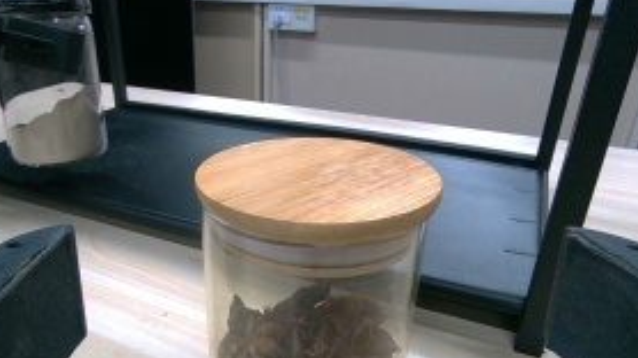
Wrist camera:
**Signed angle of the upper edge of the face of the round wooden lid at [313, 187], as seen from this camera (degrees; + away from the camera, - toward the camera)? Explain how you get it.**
Normal (right, down, forward): [0.04, -0.93, -0.37]
Result: 67

